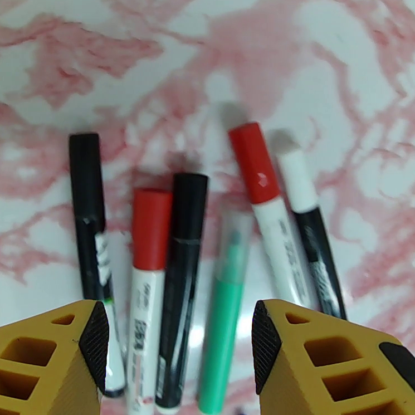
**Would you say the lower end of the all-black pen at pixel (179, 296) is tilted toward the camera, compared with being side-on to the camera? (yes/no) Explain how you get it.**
Ends: lower (164, 414); upper (192, 173)
Axis, upper to lower (right, down, forward): x=-0.11, y=0.98, z=0.16
Result: no

